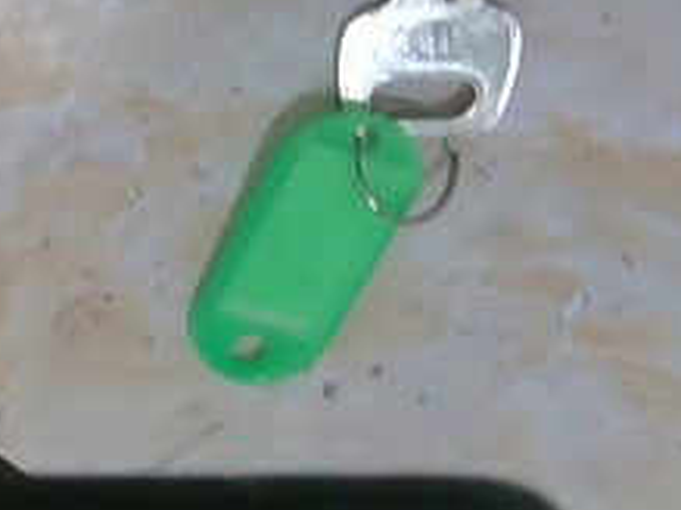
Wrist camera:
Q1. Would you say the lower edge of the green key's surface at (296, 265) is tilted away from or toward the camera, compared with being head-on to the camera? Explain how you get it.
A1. Normal (right, down, forward): x=0.25, y=0.52, z=-0.82
Result: away

